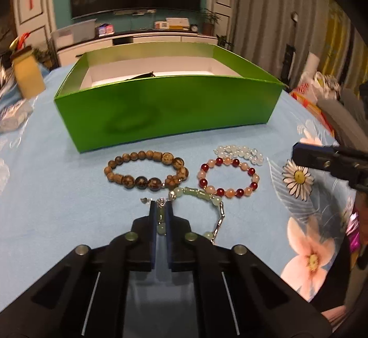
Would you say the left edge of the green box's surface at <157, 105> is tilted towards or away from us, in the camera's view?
Towards.
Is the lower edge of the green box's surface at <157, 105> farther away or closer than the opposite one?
Farther away.
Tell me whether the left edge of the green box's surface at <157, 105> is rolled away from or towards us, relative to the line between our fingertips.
Towards.
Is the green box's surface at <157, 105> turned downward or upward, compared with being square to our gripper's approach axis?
Down.
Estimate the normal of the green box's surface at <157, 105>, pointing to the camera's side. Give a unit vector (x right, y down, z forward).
[0.33, 0.80, -0.50]
